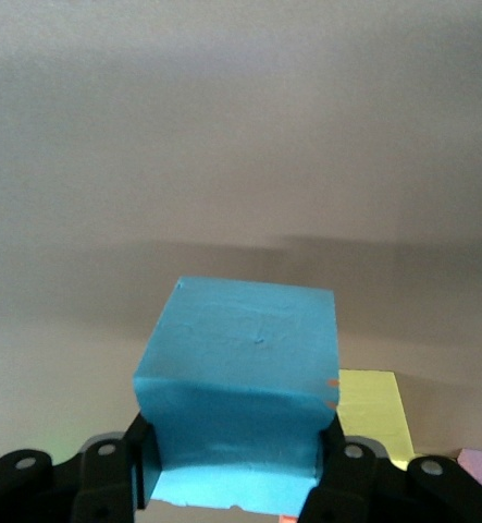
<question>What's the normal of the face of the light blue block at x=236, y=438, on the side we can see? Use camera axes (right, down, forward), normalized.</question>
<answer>x=-0.10, y=0.44, z=-0.89</answer>
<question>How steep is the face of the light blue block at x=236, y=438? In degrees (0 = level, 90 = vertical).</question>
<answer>6 deg.</answer>
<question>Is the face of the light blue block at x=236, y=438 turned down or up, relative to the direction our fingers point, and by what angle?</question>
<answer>Down by 22 deg.</answer>
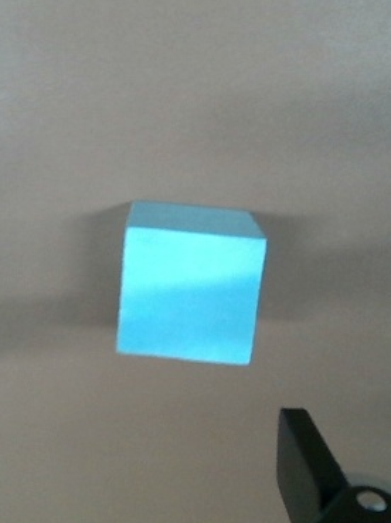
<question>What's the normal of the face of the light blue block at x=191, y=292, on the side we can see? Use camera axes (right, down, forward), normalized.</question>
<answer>x=0.06, y=0.28, z=-0.96</answer>
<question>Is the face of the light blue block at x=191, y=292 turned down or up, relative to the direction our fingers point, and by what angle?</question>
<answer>Down by 8 deg.</answer>
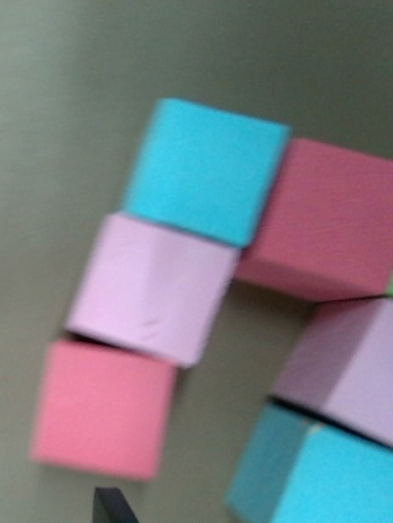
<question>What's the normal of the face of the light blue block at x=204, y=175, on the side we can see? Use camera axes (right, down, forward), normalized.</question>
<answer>x=0.20, y=-0.01, z=-0.98</answer>
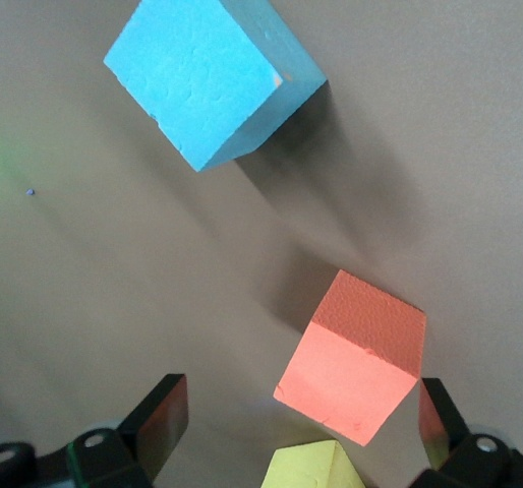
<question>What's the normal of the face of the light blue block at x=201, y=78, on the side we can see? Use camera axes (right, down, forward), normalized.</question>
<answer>x=-0.41, y=0.39, z=-0.83</answer>
